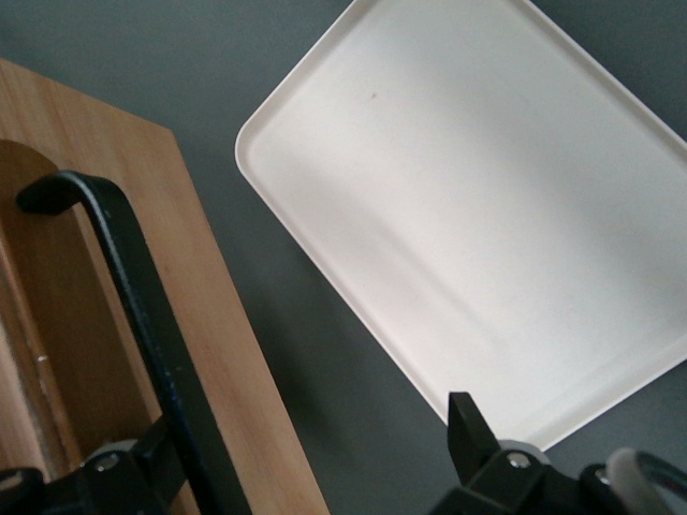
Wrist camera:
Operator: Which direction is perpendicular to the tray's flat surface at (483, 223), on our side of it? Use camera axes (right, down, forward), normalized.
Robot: (-0.31, 0.05, -0.95)
